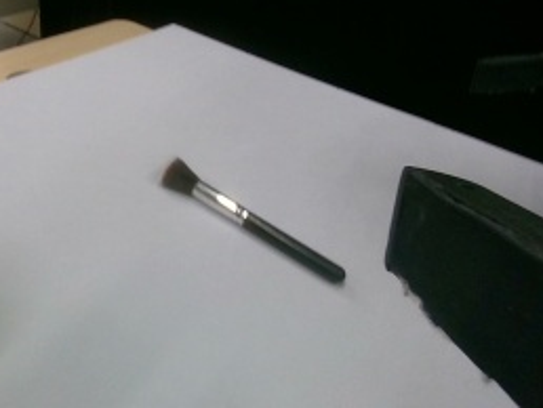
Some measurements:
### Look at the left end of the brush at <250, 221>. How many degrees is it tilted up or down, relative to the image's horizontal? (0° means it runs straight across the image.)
Up by 32°

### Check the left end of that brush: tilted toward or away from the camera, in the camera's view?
Away from the camera

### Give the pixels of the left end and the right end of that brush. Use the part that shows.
<167, 170> and <343, 279>

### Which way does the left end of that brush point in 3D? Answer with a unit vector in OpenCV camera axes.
[-0.83, -0.50, 0.25]

